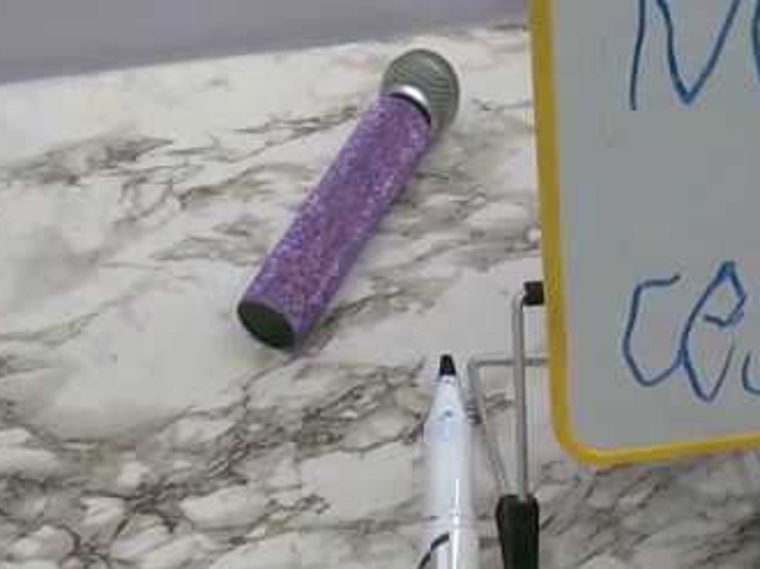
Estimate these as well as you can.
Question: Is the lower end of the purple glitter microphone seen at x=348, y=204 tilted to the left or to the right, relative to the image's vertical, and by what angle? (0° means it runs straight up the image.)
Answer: 32° left.

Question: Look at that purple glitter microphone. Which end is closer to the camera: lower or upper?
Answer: Lower.

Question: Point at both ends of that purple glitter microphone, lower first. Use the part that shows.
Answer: x=261, y=341 and x=442, y=57

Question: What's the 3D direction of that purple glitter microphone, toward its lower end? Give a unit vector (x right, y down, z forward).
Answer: (-0.39, 0.66, -0.64)

